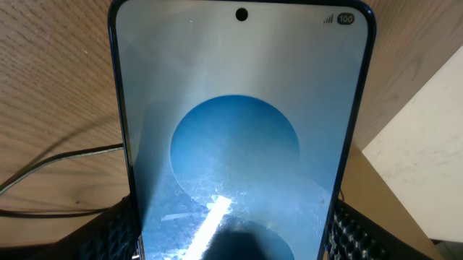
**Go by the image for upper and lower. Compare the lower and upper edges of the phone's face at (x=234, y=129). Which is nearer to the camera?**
The upper edge.

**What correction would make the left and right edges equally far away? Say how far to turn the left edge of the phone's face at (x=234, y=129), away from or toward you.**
Turn it toward me by 3°.

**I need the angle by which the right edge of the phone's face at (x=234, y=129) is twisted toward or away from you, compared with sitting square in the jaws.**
Toward me by 2°.

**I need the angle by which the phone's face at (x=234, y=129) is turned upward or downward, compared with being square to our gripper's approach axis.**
Upward by 7°.

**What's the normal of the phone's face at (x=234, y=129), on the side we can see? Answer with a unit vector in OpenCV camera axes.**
[-0.05, 0.33, -0.94]

